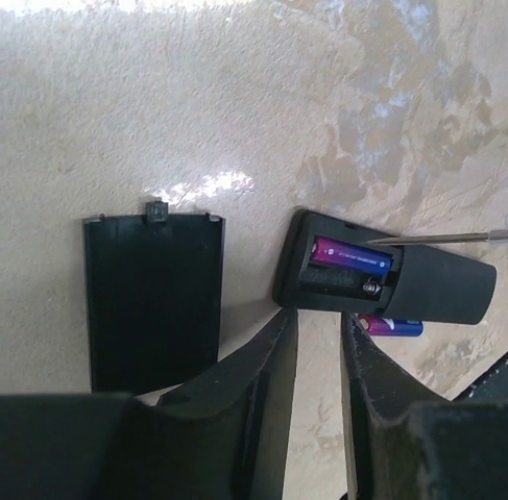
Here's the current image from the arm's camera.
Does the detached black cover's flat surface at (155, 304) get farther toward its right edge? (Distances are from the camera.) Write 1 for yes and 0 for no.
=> 1
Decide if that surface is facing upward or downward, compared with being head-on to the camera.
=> Down.
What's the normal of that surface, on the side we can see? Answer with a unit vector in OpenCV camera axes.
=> [0.49, 0.27, -0.83]
